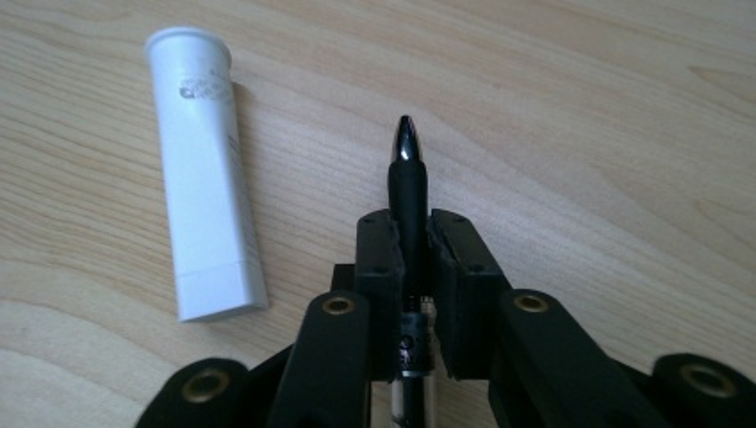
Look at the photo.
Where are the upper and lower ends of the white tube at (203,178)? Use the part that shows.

(183,27) and (222,316)

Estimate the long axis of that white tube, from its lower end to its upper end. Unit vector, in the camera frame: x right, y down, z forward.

(-0.24, -0.94, 0.25)

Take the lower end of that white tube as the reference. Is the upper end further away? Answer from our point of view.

yes

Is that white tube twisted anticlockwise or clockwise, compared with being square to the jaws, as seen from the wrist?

anticlockwise

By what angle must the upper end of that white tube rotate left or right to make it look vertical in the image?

turn it 8 degrees right

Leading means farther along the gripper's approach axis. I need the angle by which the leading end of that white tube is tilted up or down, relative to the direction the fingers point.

58 degrees up

